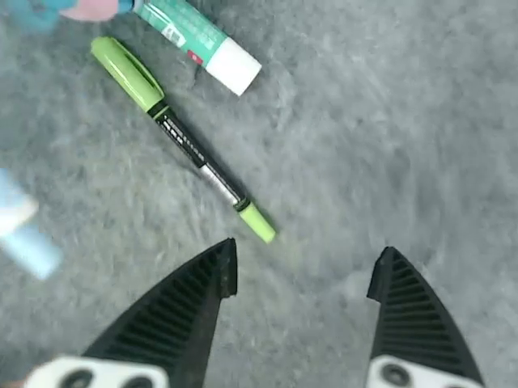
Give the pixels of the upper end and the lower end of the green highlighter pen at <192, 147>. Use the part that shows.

<97, 37> and <272, 239>

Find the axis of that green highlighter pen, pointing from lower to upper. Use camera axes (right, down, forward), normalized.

(-0.62, -0.74, -0.26)

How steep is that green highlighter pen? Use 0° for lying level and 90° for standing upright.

1°.

